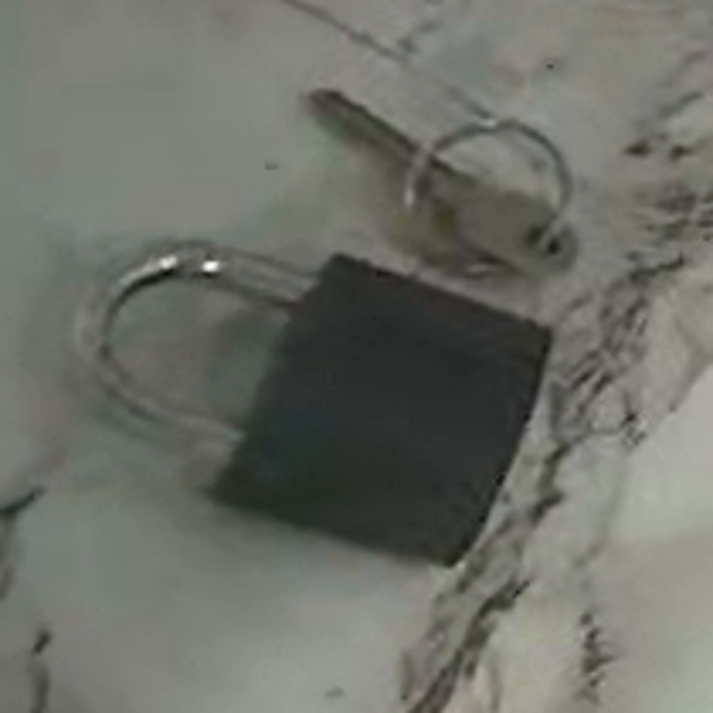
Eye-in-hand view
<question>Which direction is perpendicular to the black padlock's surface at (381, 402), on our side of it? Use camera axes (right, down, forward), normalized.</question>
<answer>[0.23, -0.50, -0.83]</answer>
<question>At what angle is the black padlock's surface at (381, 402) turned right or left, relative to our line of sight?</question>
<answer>right by 15 deg</answer>
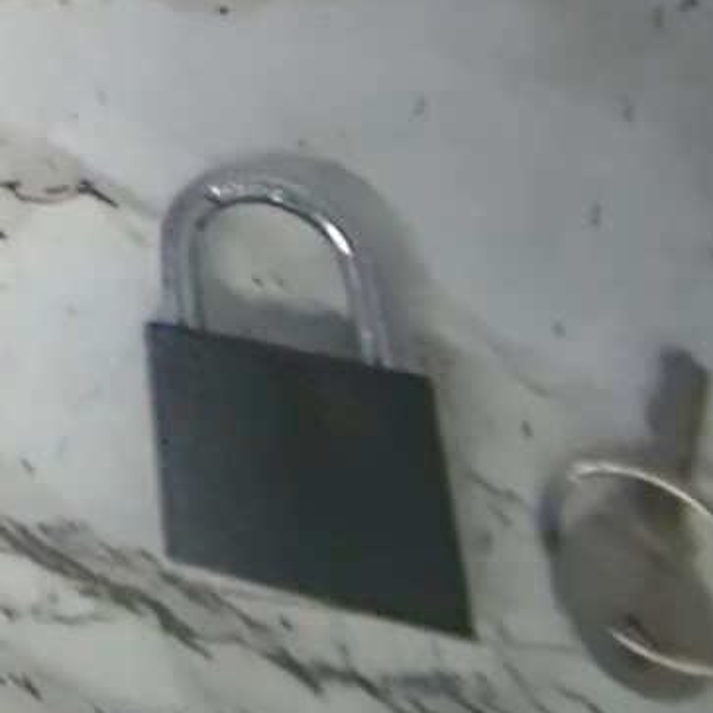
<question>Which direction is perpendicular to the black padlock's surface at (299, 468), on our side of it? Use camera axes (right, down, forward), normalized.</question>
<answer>[0.17, -0.14, -0.97]</answer>
